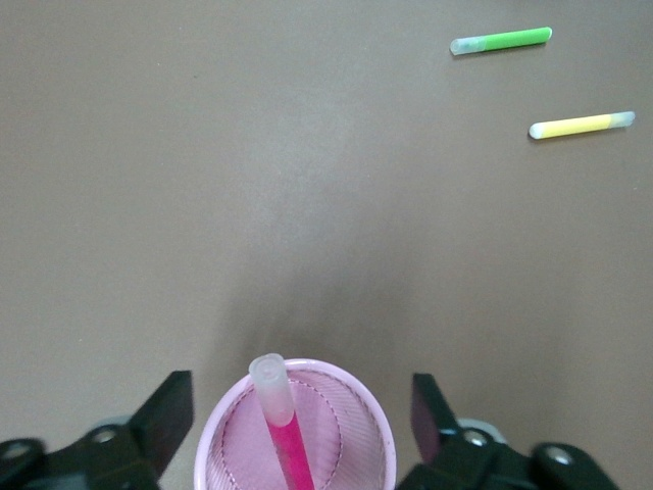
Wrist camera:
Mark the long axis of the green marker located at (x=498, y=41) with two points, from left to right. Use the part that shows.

(x=450, y=47) and (x=550, y=34)

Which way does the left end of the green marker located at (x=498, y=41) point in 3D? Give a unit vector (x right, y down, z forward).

x=-0.93, y=0.25, z=-0.26

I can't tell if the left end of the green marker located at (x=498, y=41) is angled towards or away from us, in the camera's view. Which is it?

towards

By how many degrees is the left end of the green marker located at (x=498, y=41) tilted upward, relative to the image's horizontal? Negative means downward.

-7

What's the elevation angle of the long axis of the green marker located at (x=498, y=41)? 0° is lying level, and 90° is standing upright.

0 degrees

